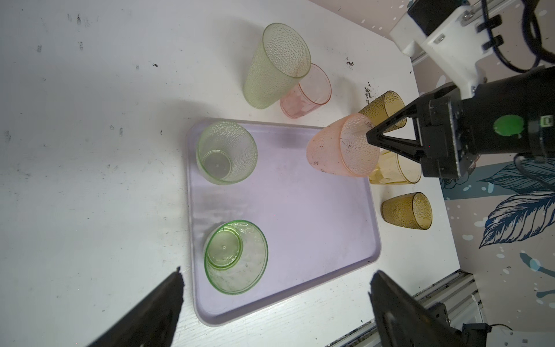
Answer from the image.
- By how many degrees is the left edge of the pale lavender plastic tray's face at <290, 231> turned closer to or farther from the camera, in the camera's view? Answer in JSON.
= {"direction": "closer", "degrees": 31}
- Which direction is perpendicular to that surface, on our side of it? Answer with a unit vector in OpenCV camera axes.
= [0.46, -0.19, -0.87]
